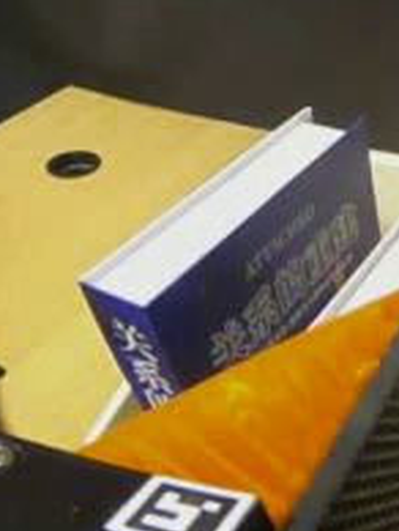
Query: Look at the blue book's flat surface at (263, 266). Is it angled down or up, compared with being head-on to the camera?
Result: Down
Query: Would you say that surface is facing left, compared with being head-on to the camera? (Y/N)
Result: N
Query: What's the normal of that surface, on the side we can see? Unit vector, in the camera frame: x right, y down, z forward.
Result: x=0.79, y=0.20, z=-0.58
